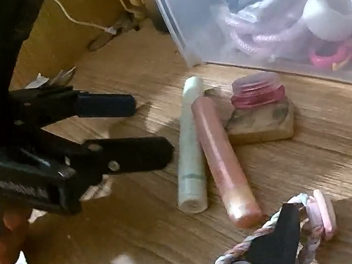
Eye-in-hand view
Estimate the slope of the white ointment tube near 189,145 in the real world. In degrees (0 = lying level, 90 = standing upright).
2°
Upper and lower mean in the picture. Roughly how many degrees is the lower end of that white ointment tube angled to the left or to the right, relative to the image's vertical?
right by 3°
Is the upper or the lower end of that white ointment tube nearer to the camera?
lower
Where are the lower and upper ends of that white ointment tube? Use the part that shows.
195,213 and 188,76
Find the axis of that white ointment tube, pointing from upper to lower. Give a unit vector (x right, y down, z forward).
(0.00, 0.71, -0.71)
